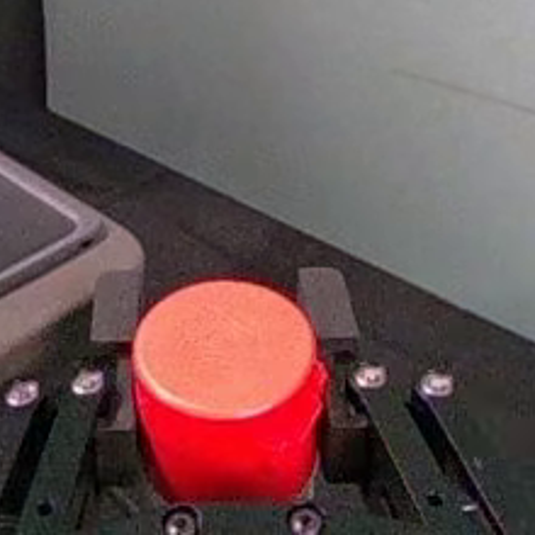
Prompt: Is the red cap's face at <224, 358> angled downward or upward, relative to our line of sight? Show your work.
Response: Normal (right, down, forward): [0.00, -0.81, -0.58]
Result: Up

